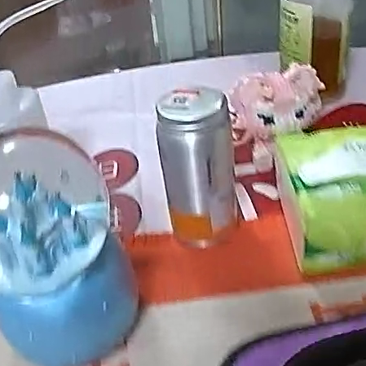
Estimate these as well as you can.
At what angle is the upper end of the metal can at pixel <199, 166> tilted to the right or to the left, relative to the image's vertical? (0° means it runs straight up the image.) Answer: 7° left
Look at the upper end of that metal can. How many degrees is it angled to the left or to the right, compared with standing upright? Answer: 0°
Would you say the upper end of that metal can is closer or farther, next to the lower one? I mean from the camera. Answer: closer
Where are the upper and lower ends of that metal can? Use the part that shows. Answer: <190, 86> and <208, 245>
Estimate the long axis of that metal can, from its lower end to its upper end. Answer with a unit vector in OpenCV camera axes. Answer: [-0.13, -0.86, -0.50]
